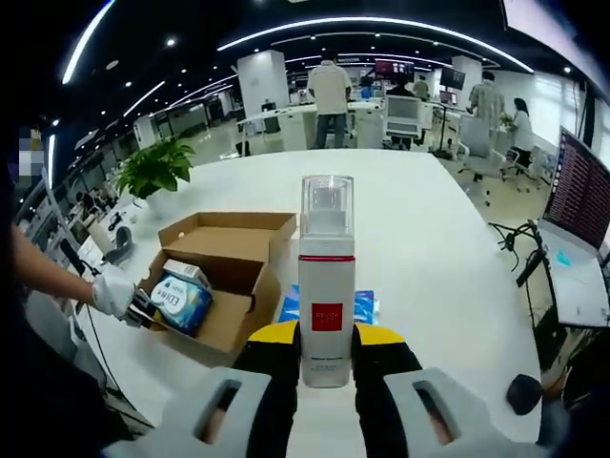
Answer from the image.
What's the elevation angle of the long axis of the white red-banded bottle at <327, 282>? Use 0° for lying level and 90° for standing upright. 45°.
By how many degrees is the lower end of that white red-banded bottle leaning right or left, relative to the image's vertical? Left by 1°.
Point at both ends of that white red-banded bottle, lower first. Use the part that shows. <325, 388> and <328, 175>
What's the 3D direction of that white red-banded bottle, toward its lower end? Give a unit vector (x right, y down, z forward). (-0.02, 1.00, -0.08)
